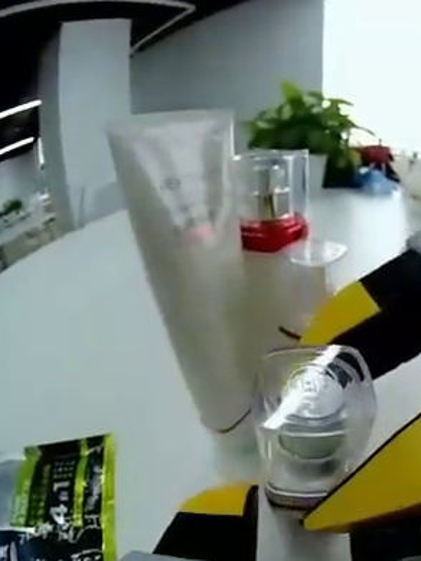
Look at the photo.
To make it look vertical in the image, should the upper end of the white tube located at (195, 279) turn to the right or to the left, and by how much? Turn it 12 deg to the right.
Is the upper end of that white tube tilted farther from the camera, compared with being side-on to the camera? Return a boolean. False
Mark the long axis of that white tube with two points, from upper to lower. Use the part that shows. (168, 108) and (241, 449)
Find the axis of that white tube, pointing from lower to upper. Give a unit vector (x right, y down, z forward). x=-0.19, y=-0.91, z=-0.37
